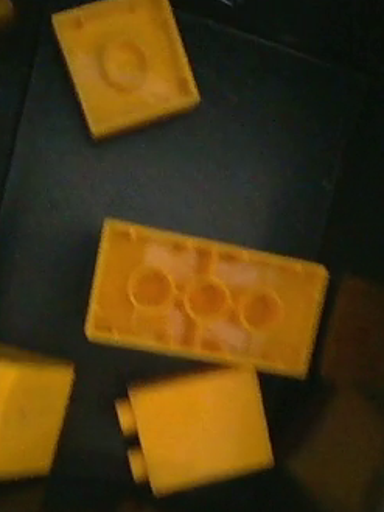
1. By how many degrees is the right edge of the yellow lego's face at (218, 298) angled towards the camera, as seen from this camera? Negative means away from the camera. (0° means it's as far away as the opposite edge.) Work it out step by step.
Normal (right, down, forward): x=0.15, y=-0.03, z=-0.99
Result: -11
